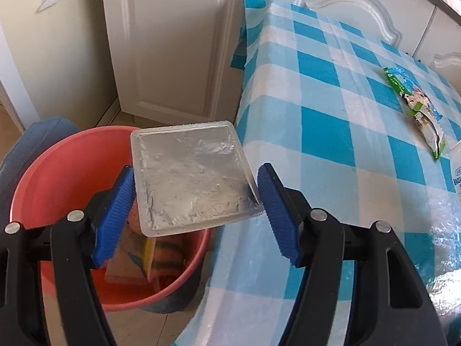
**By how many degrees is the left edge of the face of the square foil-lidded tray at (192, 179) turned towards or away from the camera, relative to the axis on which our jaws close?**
6 deg towards.

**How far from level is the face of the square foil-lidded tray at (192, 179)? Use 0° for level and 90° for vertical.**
5 deg.

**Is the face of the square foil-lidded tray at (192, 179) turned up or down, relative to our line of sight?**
Up.

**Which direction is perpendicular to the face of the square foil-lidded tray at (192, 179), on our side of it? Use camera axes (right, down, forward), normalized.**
x=0.24, y=-0.40, z=-0.89

